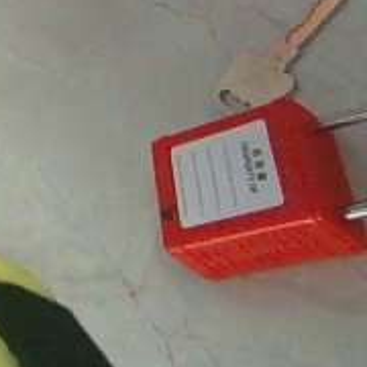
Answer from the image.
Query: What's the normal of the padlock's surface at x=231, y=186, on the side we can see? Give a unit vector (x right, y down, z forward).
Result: x=-0.55, y=-0.40, z=-0.73
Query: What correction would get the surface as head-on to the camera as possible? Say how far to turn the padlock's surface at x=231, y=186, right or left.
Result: turn it right by 35 degrees
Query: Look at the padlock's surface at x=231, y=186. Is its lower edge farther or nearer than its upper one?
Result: nearer
